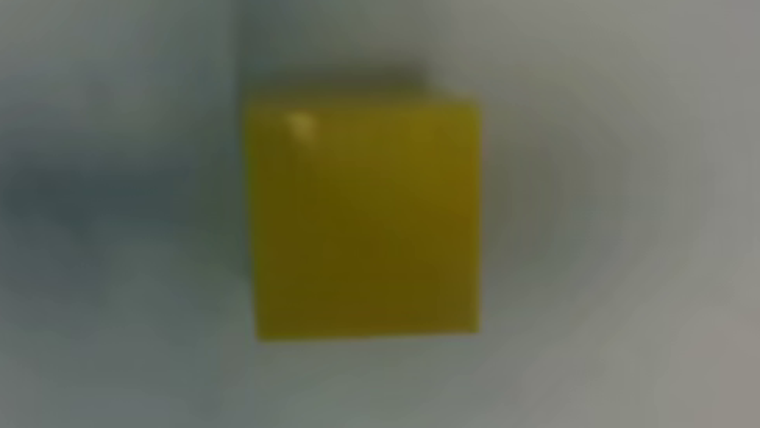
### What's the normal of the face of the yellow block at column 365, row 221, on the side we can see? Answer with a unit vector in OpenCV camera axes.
[0.13, 0.20, -0.97]

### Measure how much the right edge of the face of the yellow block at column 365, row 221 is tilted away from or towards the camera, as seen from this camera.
Away by 7°.

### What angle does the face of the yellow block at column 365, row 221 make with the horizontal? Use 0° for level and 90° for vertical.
3°.

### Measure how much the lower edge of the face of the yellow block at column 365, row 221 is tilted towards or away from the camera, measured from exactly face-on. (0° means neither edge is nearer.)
Away by 12°.

